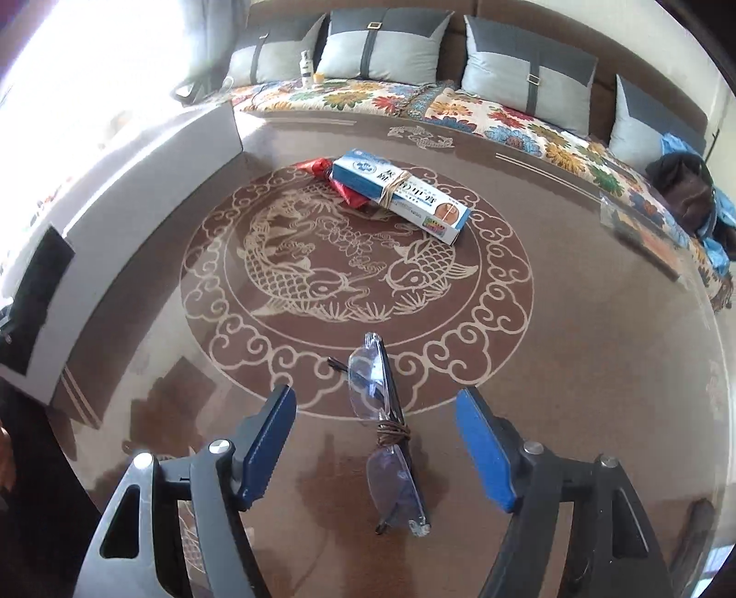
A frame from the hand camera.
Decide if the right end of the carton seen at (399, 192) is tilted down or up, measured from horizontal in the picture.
down
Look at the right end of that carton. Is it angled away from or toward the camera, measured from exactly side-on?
toward
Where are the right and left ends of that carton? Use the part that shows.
(461, 230) and (335, 158)
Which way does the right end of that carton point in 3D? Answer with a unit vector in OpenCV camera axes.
(0.82, 0.55, -0.13)
